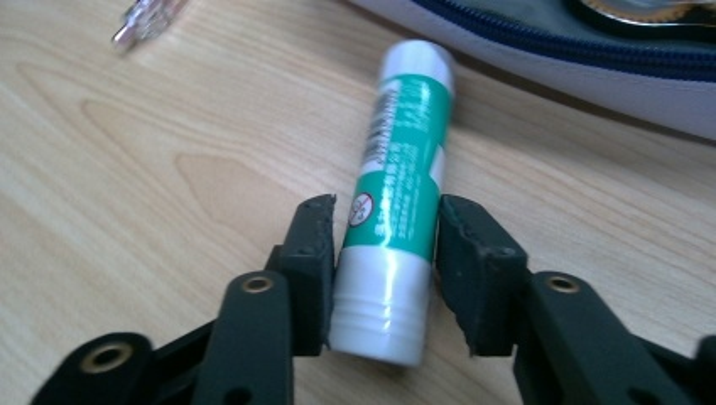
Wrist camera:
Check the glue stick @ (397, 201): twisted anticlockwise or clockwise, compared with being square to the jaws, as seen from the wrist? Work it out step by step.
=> Ends: upper (423, 41); lower (371, 358)
Axis, lower to upper (right, down, forward): [0.19, -0.90, 0.38]
Fingers: [-0.01, -0.31, 0.95]
Result: Clockwise
